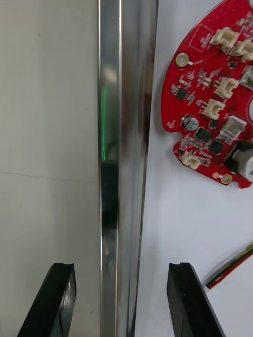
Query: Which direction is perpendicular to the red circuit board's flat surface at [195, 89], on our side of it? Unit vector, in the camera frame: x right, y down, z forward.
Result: (-0.05, 0.38, -0.92)
